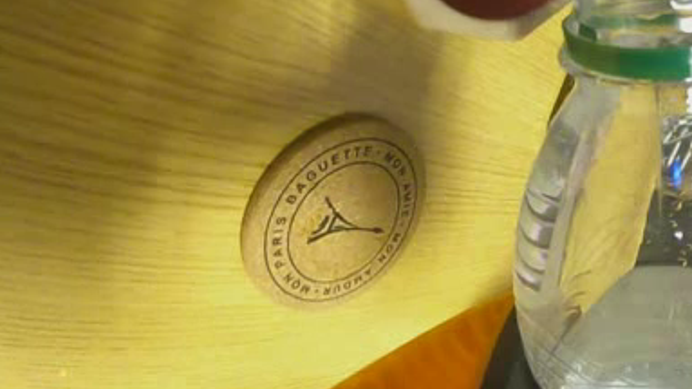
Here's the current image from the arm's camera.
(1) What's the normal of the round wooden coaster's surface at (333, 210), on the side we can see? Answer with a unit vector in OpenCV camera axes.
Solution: (0.65, 0.36, -0.67)
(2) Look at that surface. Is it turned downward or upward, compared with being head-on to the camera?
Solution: Down.
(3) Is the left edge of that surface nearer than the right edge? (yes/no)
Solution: Yes.
